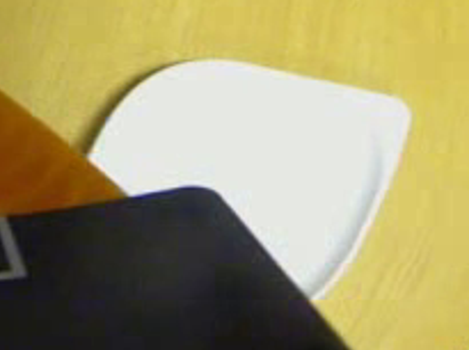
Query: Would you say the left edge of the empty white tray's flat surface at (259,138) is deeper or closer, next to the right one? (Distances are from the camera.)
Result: closer
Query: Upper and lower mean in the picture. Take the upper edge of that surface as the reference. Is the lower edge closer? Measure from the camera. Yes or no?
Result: yes
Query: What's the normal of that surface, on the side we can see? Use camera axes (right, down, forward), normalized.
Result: [0.37, -0.10, -0.92]
